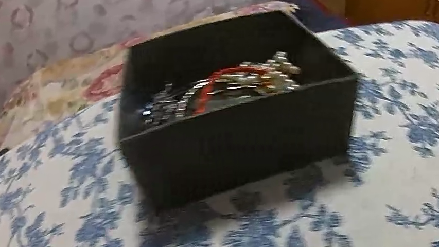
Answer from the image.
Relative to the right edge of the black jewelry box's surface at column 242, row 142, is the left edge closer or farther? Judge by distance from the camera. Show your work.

Normal (right, down, forward): (0.22, 0.57, -0.79)
Result: Closer.

